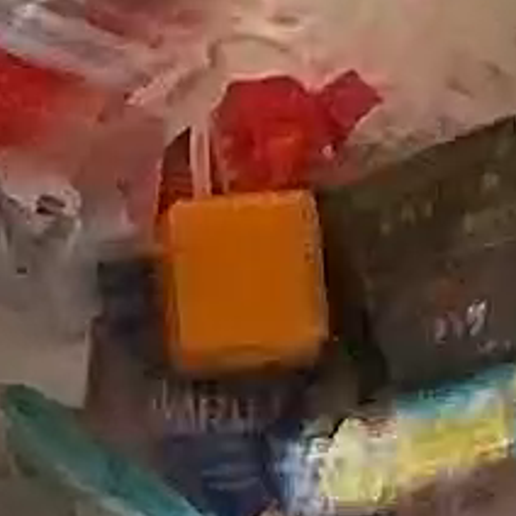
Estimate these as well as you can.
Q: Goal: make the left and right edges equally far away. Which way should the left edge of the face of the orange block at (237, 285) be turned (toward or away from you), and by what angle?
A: turn it 5 degrees toward me
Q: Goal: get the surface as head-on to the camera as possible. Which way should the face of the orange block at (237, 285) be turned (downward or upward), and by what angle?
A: turn it 14 degrees down
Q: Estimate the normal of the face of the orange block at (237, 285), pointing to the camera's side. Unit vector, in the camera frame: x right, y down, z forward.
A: (-0.08, -0.26, -0.96)
